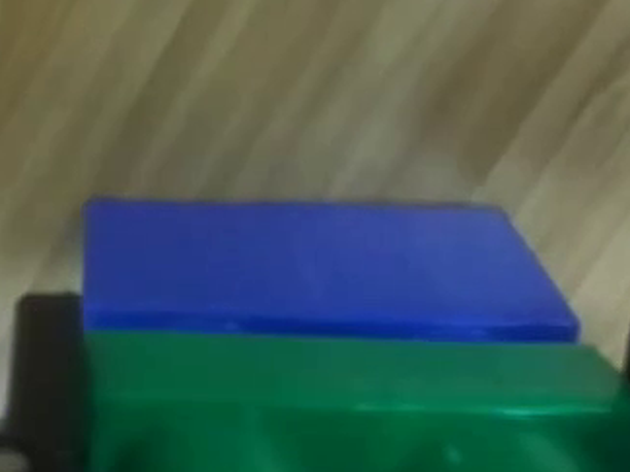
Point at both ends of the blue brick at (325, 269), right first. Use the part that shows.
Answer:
(580, 274) and (84, 265)
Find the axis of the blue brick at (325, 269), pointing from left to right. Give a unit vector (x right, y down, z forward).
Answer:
x=0.97, y=0.02, z=0.26
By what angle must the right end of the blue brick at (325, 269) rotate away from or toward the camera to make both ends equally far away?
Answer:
Turn it 16° toward the camera.
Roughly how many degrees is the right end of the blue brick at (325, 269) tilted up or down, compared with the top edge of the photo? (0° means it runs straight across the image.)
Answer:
1° down.
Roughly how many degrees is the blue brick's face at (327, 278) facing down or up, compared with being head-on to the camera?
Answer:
70° up.
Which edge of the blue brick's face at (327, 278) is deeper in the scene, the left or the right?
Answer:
Right.
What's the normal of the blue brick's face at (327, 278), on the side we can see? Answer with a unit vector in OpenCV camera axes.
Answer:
x=0.10, y=-0.94, z=-0.32
